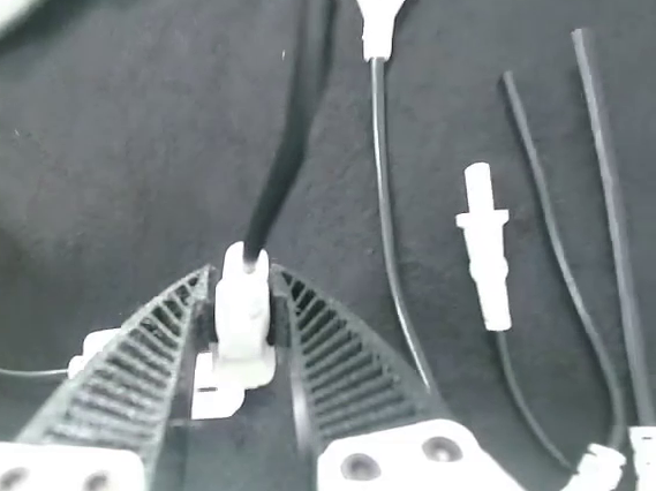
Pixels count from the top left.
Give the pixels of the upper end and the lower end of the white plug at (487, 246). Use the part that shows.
(475, 163) and (499, 331)
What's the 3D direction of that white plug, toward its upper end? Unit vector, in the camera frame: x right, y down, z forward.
[-0.08, -0.99, 0.13]
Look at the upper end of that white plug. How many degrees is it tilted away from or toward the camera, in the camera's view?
6° away from the camera
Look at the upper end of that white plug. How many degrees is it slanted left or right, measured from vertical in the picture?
8° left
